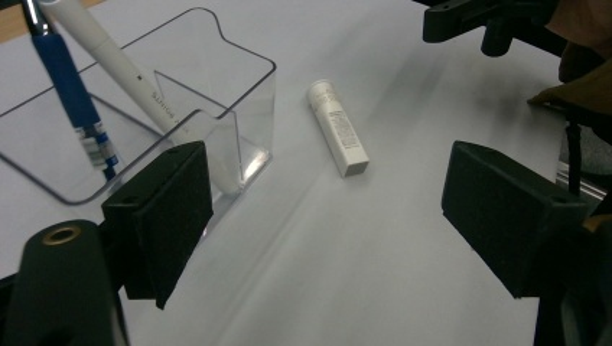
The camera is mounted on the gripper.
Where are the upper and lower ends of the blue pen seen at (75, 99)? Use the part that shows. (25, 0) and (114, 178)
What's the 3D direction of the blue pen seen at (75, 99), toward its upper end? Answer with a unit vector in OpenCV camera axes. [-0.15, -0.88, -0.46]
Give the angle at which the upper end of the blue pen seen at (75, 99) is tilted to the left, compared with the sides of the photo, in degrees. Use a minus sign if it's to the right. 26
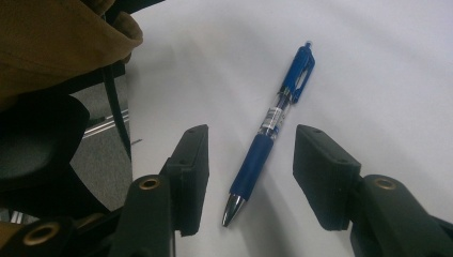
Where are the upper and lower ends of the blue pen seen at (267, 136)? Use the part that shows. (312, 43) and (223, 225)
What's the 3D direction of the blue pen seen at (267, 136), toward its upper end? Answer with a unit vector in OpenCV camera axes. [0.46, -0.76, 0.46]
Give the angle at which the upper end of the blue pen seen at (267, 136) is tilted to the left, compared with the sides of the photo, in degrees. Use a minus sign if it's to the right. -26
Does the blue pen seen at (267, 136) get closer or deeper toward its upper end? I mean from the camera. Deeper.
